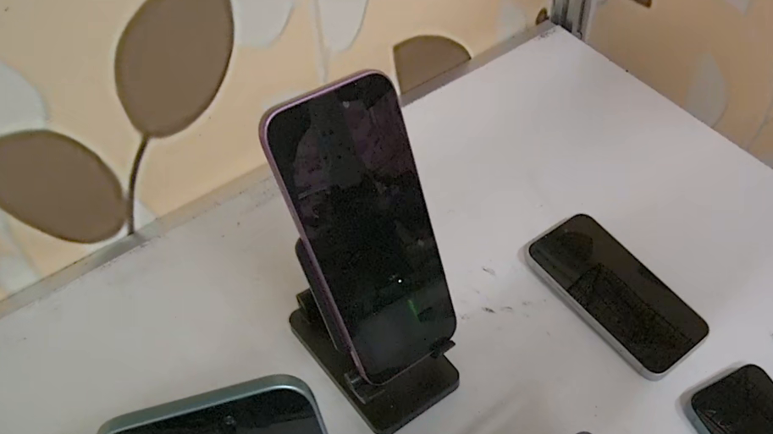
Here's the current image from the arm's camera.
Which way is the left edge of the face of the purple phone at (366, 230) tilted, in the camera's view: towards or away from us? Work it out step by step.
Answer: Normal (right, down, forward): (0.48, 0.20, -0.85)
Result: towards
